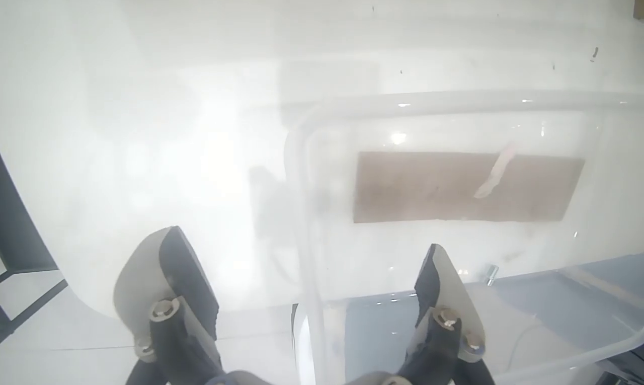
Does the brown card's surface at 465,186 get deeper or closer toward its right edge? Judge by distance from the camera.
Deeper
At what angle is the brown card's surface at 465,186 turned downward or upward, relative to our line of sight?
Down by 17°
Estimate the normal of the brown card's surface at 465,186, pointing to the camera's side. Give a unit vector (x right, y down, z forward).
[0.12, 0.24, -0.97]
